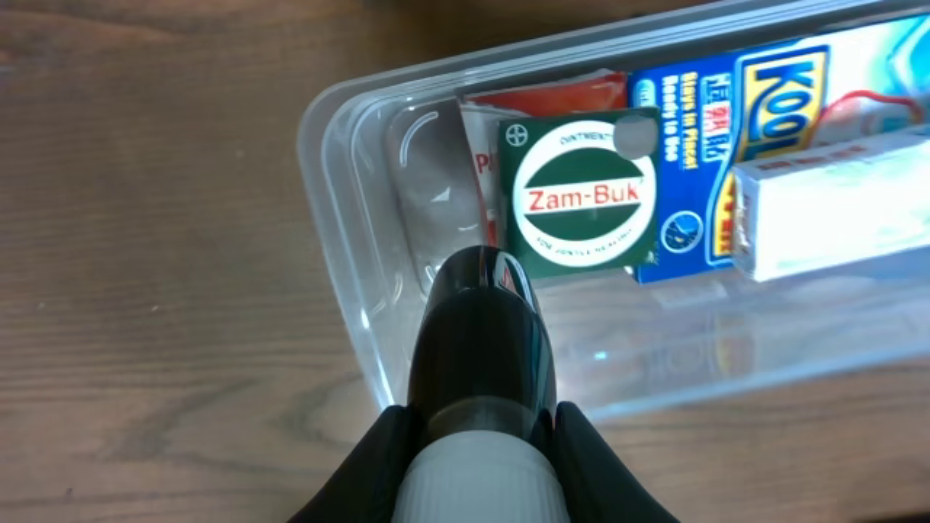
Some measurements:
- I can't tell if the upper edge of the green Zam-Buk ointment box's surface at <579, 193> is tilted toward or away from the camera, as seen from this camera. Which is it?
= Toward the camera
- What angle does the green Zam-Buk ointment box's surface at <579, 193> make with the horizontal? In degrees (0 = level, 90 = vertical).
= 4 degrees
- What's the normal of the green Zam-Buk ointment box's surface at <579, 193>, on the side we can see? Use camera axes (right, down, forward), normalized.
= [0.01, 0.29, -0.96]
